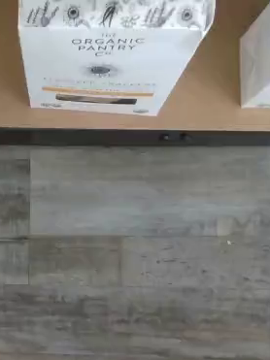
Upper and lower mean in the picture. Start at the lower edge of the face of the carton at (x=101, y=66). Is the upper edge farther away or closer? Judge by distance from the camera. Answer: Closer
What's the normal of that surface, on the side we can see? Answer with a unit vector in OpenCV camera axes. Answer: (-0.04, 0.98, -0.19)
